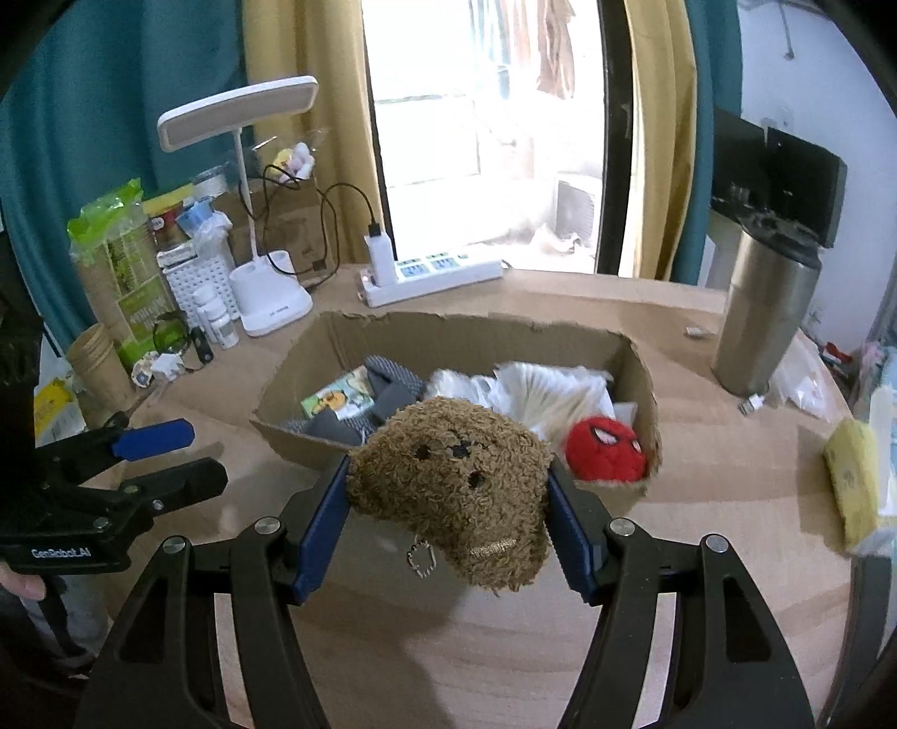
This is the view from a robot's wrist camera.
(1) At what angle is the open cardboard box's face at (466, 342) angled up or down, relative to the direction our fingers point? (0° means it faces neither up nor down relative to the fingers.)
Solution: down by 15 degrees
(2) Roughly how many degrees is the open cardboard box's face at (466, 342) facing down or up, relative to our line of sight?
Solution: down by 25 degrees
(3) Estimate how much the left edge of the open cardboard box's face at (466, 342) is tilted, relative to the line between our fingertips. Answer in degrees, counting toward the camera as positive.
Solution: -16
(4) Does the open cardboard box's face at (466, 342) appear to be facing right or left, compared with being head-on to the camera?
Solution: left
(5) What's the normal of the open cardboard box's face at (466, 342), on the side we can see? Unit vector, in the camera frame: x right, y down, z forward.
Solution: x=-0.25, y=0.47, z=-0.84
